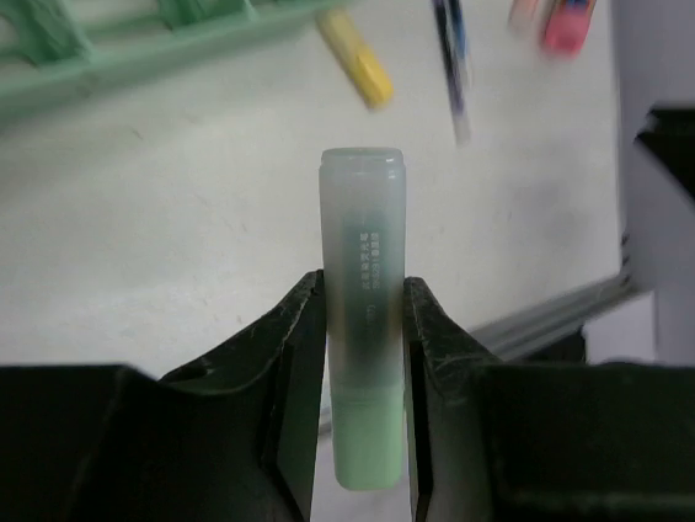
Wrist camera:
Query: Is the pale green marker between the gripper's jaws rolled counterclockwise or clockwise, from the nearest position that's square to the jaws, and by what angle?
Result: Clockwise by 1°
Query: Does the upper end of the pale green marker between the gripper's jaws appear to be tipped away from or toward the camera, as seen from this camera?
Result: Toward
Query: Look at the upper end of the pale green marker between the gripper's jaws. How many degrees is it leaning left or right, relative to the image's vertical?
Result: 0°
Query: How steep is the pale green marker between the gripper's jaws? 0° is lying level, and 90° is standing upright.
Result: 10°
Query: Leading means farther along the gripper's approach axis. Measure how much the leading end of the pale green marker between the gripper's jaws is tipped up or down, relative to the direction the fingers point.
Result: Up by 56°
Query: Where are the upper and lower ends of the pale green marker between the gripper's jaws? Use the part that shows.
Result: <365, 149> and <366, 488>
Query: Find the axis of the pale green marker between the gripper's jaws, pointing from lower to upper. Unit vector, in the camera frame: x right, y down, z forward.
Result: x=-0.02, y=-0.94, z=-0.35
